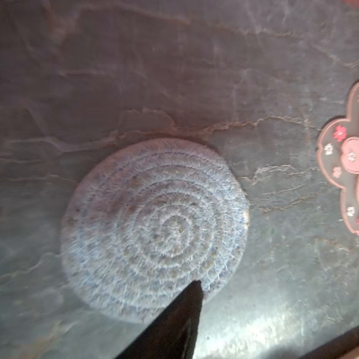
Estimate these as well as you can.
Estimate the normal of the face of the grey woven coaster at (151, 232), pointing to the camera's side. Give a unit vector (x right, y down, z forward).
(0.02, 0.02, -1.00)
